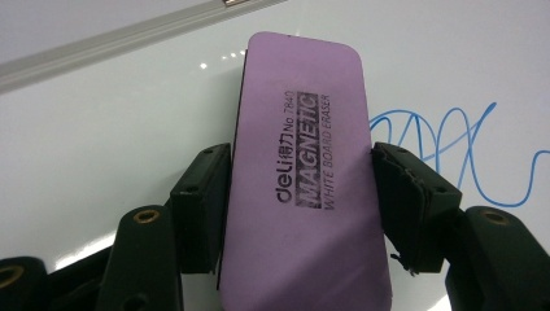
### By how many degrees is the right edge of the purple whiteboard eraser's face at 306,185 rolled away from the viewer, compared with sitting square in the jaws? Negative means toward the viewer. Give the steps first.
Normal (right, down, forward): (0.12, -0.39, -0.91)
Line between the fingertips: (1.00, 0.00, 0.00)
Result: 7

